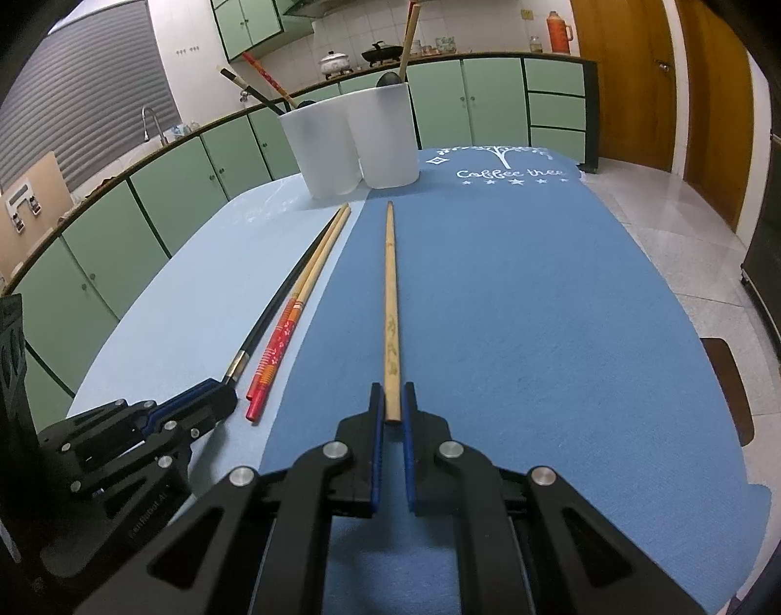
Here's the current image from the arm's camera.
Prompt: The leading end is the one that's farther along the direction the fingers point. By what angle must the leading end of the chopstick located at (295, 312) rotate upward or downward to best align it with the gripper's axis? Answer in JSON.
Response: {"turn": "down", "degrees": 32}

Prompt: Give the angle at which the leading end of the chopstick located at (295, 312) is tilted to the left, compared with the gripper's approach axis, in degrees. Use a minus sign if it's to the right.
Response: -8

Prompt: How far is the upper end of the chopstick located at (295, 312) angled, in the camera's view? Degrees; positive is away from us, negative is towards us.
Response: 46

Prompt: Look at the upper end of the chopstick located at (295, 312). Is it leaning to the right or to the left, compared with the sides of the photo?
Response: Right

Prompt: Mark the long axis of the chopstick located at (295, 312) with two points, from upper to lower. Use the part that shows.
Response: (350, 205) and (250, 422)

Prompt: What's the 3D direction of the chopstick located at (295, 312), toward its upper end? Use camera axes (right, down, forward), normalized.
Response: x=0.12, y=-0.70, z=0.71

